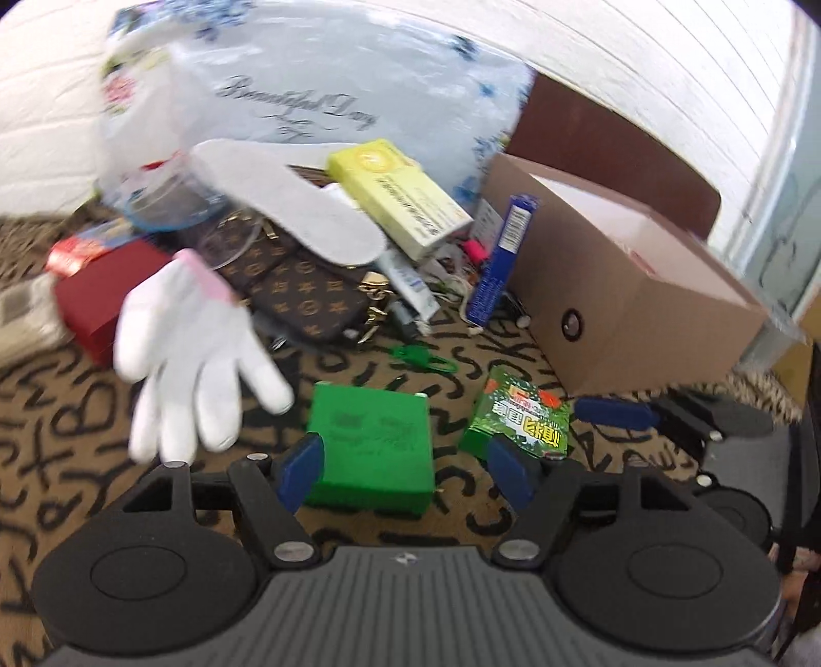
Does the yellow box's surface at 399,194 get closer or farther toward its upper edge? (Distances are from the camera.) farther
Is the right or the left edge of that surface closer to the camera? left
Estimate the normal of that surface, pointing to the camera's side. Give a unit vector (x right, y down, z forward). x=0.34, y=-0.41, z=-0.85
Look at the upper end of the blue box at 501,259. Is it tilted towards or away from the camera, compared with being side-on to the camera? towards
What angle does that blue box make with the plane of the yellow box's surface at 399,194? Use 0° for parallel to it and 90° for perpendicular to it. 60°
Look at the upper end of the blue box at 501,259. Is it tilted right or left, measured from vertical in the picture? right
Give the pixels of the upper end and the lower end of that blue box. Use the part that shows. 527,194 and 474,324
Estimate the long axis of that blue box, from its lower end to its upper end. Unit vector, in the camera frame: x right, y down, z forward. x=0.27, y=-0.81, z=-0.53
